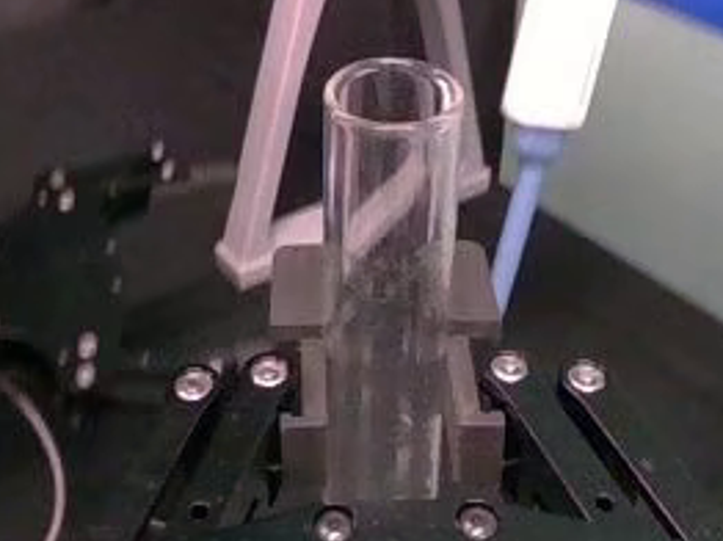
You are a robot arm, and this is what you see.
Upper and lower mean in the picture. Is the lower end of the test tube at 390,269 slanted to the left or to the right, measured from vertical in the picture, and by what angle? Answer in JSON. {"direction": "left", "degrees": 1}
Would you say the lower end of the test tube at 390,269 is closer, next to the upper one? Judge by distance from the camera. Nope
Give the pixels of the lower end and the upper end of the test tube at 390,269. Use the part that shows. 385,503 and 395,59
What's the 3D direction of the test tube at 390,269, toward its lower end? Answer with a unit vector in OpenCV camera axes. x=-0.02, y=0.86, z=0.51
